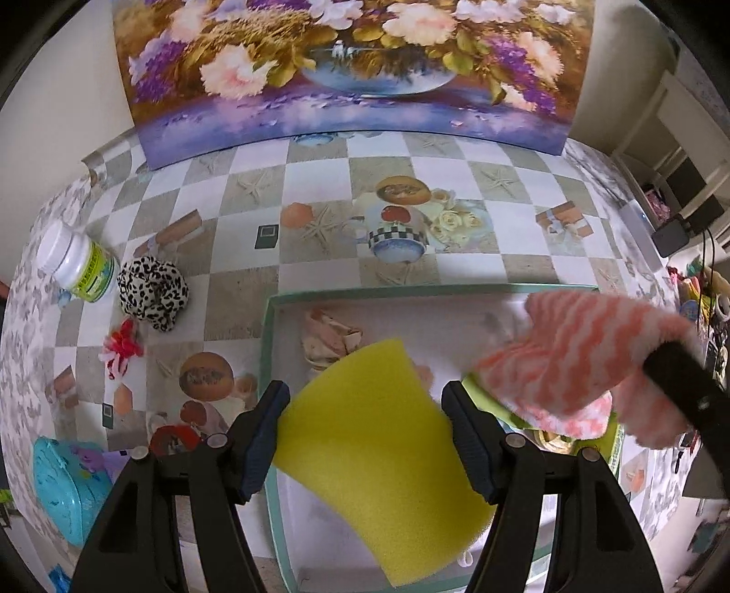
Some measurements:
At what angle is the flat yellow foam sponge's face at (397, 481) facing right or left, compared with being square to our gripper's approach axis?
right by 4°
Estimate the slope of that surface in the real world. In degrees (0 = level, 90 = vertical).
7°
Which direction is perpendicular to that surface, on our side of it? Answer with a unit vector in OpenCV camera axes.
(0.07, -0.47, -0.88)
